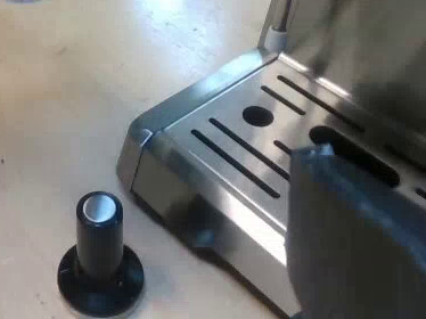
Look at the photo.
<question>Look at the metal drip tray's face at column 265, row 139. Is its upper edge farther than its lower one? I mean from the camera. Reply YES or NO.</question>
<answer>YES</answer>
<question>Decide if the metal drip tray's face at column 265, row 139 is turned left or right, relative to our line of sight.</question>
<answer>Right.</answer>
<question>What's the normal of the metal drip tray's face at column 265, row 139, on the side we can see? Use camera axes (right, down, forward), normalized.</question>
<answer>x=0.11, y=-0.67, z=-0.73</answer>
